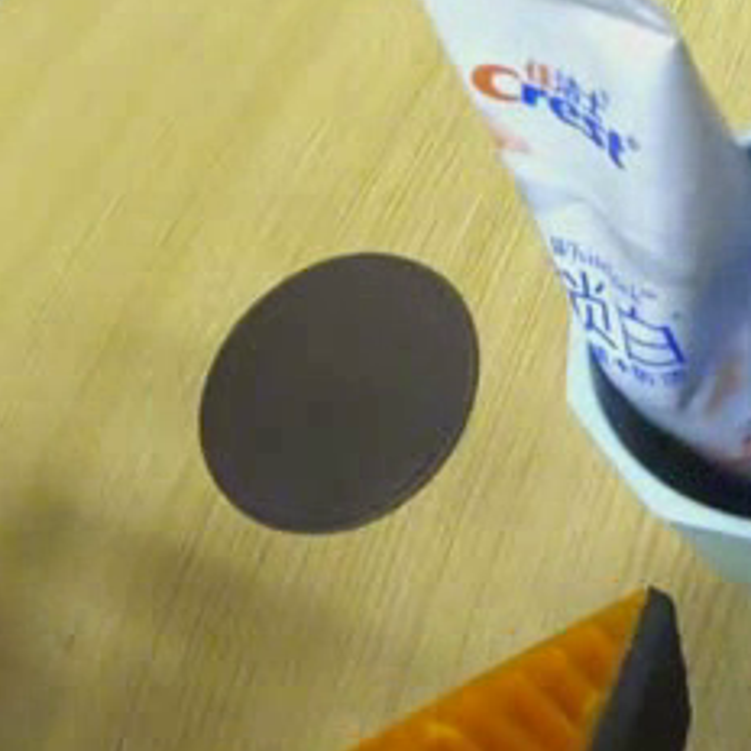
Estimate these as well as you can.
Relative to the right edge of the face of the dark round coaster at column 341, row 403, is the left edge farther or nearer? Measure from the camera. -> farther
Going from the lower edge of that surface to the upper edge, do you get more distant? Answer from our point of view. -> yes
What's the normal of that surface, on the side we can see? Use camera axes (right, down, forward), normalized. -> [-0.50, -0.40, -0.77]
